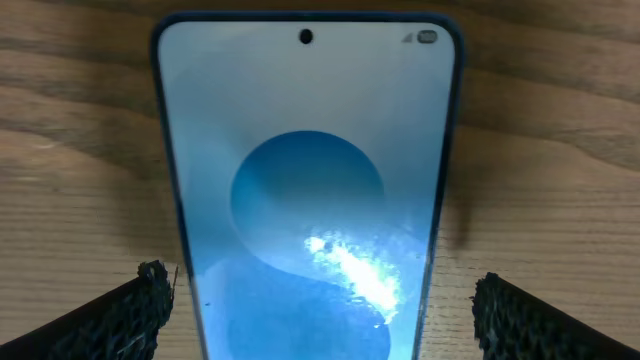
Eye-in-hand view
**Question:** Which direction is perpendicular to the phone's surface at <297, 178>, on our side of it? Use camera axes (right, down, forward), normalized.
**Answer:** x=0.02, y=0.31, z=-0.95

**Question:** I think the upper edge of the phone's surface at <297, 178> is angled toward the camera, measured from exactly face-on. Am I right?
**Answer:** yes

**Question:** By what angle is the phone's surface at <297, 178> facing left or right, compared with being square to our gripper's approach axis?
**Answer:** 2° right

